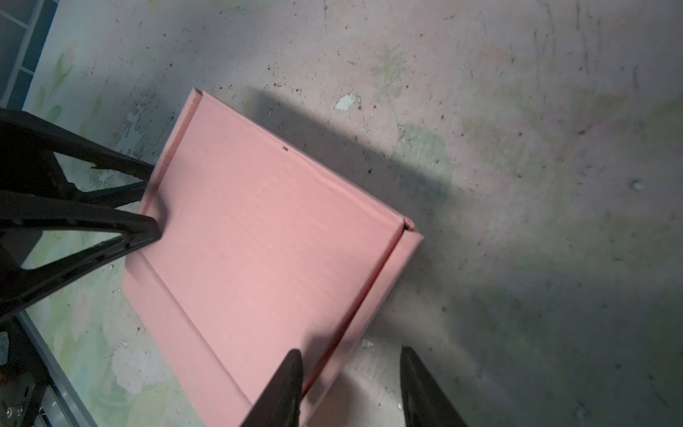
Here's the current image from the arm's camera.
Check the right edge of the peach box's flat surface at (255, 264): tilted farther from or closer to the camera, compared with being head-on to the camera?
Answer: Closer
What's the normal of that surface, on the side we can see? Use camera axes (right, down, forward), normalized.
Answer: [-0.41, -0.16, -0.90]
